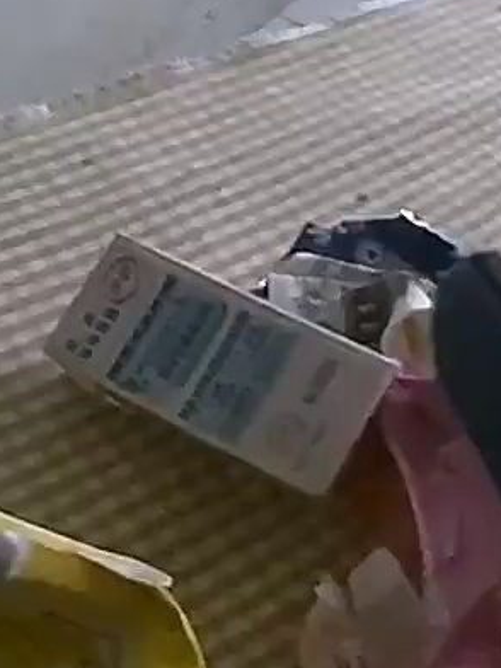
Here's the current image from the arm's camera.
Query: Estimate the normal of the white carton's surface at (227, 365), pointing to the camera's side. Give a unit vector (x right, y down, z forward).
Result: (-0.08, -0.25, -0.96)
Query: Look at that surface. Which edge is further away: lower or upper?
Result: the upper edge
